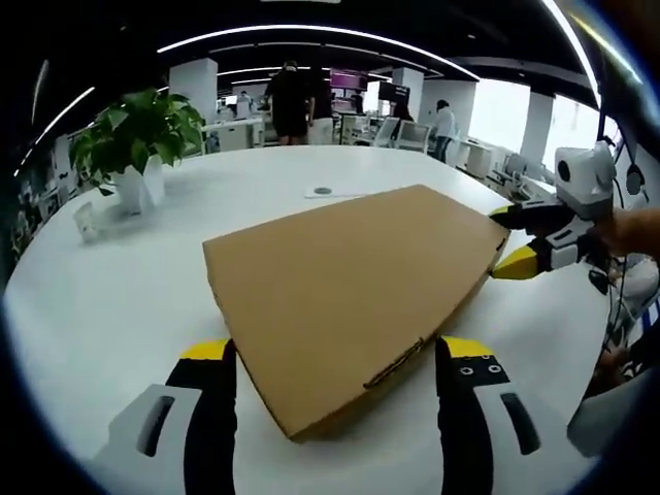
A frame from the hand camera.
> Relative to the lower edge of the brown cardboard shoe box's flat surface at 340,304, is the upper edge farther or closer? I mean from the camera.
Farther.
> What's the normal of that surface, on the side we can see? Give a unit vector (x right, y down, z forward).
x=0.05, y=-0.79, z=-0.61
